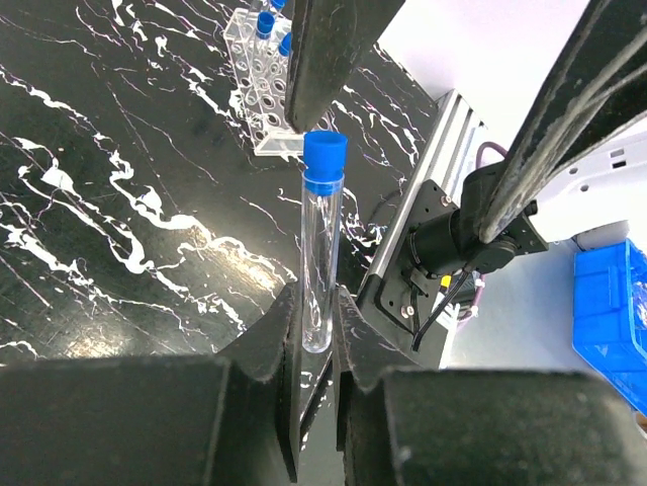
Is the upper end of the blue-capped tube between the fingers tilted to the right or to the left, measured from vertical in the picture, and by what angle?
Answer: 2 degrees right
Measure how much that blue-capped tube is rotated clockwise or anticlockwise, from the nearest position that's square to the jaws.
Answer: 1 degree clockwise
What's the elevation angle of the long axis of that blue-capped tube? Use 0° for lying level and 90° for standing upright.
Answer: 49 degrees
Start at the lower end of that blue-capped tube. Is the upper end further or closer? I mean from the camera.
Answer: closer
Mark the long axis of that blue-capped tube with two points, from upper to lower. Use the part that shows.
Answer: (323,131) and (317,353)
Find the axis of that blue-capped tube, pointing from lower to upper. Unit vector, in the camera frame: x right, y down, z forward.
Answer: [0.03, -0.74, -0.68]
